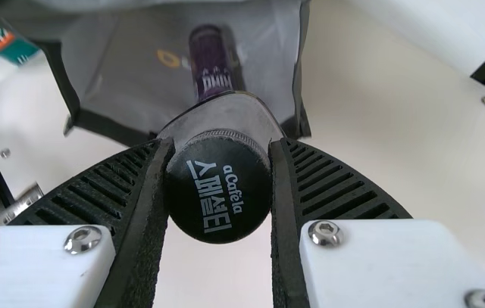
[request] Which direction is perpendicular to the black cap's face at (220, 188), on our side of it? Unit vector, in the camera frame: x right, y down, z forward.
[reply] [-0.01, 0.25, -0.97]
